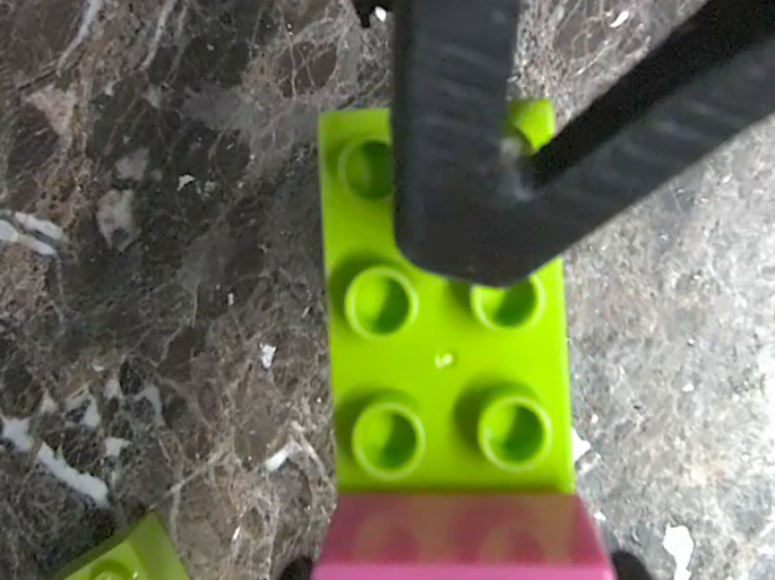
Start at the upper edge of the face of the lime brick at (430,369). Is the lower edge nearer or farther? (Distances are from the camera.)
farther

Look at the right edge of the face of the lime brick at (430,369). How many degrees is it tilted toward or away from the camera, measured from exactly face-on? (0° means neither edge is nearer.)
4 degrees toward

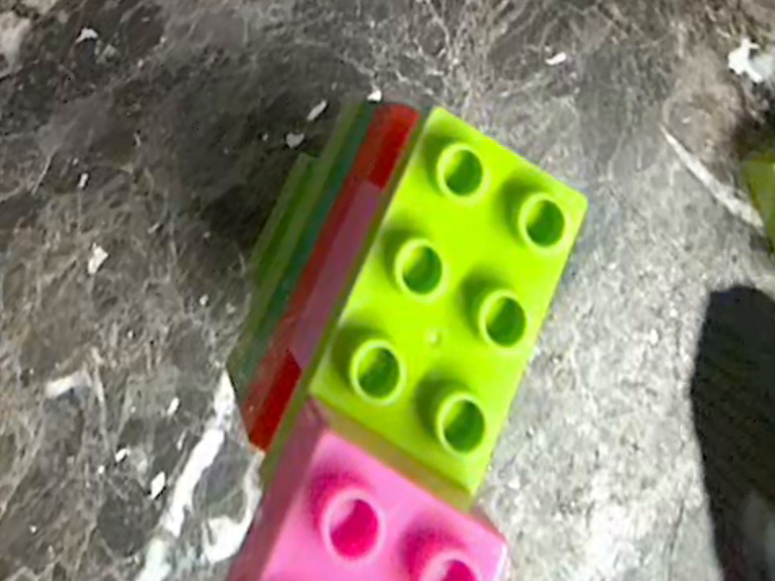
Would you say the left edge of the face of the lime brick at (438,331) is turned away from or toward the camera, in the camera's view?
toward

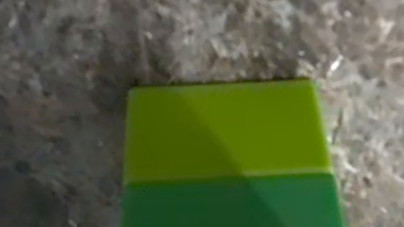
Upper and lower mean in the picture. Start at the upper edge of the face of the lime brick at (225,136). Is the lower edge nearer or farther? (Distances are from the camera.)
nearer

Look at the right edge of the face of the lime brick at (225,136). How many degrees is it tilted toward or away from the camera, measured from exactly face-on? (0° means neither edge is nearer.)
2 degrees toward

